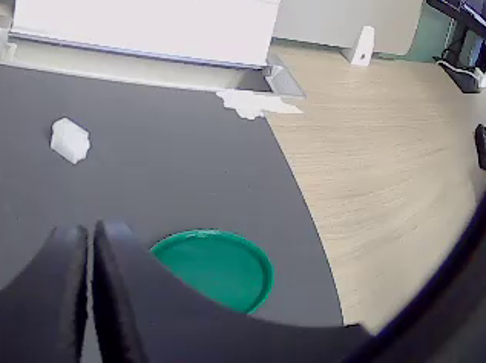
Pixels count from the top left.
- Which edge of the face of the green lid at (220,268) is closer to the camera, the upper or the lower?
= Lower.
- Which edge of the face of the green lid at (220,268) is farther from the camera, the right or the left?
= Right.
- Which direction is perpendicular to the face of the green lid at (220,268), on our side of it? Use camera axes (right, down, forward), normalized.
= [0.33, -0.69, -0.65]
